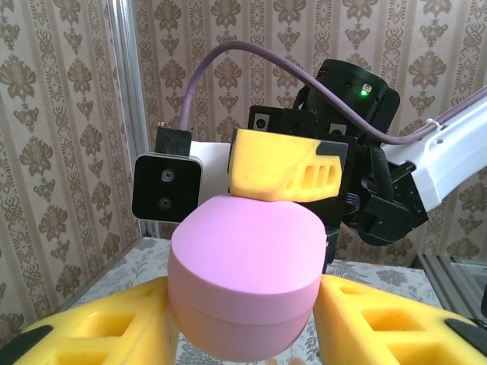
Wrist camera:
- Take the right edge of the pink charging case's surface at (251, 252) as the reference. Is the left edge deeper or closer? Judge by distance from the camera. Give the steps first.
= Normal (right, down, forward): [0.14, -0.90, -0.41]
Result: Closer
